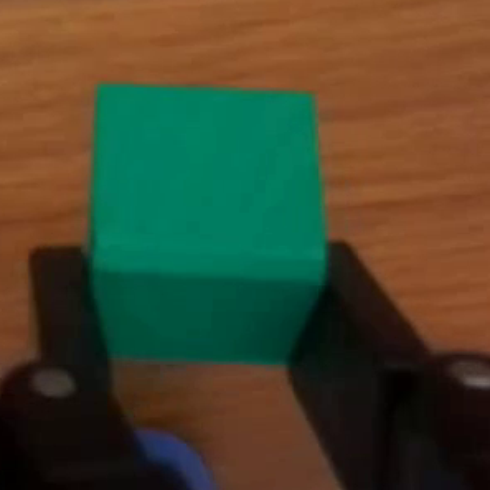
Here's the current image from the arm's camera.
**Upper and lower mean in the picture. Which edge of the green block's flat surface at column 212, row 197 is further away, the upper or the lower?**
upper

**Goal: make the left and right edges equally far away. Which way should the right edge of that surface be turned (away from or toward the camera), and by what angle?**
turn it toward the camera by 2°

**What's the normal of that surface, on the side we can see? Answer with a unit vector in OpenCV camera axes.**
(0.05, -0.57, -0.82)

